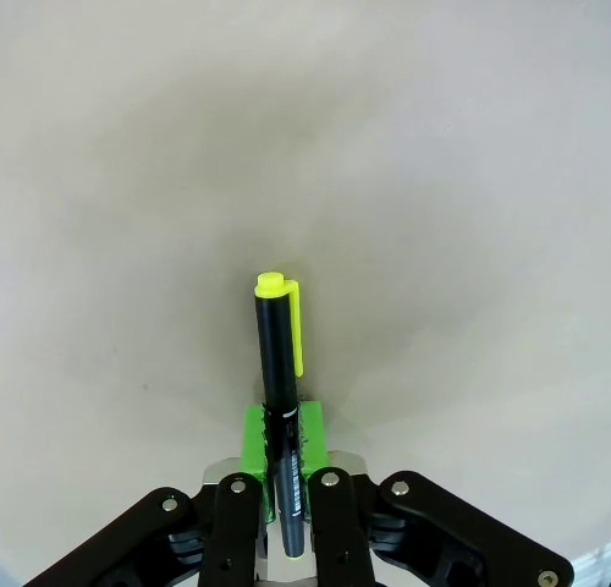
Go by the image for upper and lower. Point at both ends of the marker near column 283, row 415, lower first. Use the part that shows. column 291, row 557 and column 274, row 272
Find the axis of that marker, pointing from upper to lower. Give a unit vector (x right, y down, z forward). [0.06, 0.99, 0.12]
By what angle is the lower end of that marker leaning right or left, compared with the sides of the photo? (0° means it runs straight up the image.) 4° right
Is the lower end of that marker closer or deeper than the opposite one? Deeper
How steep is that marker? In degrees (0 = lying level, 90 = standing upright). 15°
